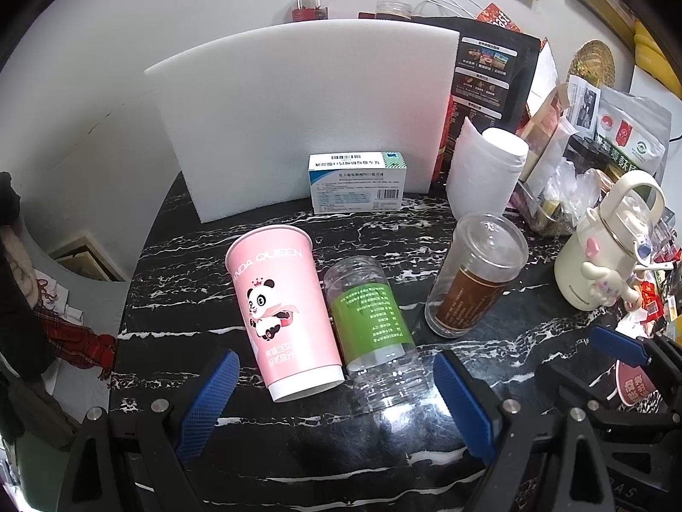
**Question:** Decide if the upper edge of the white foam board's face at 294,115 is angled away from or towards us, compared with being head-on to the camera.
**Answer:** Towards us.

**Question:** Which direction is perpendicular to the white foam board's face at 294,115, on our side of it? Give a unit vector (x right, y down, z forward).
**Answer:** [0.09, 0.80, -0.60]

